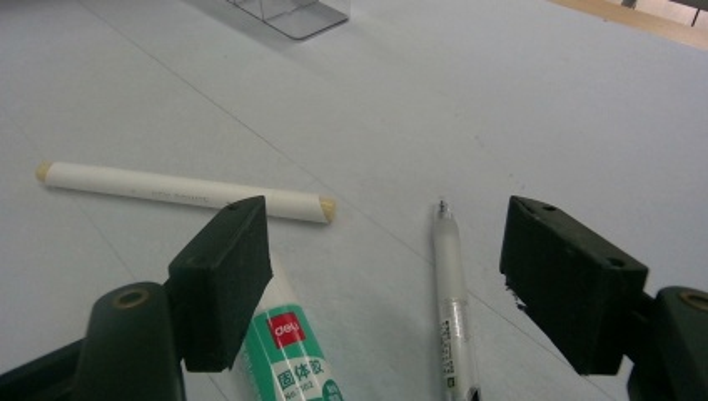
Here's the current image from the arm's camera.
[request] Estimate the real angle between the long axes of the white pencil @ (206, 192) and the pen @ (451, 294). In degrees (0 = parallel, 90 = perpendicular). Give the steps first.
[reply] Ends: left (35, 173); right (335, 206)
Axis, right to left (right, down, forward): x=-0.99, y=-0.11, z=0.07
Other ends: upper (443, 201); lower (461, 400)
Other axis, lower to upper: x=0.09, y=-0.75, z=0.66
Result: 88 deg.
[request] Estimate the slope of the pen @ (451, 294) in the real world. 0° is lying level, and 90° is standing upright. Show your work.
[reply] Ends: upper (443, 201); lower (461, 400)
Axis, lower to upper (right, down, forward): x=0.09, y=-0.75, z=0.66
Up: x=0.03, y=-0.62, z=-0.79
Result: 3 deg.
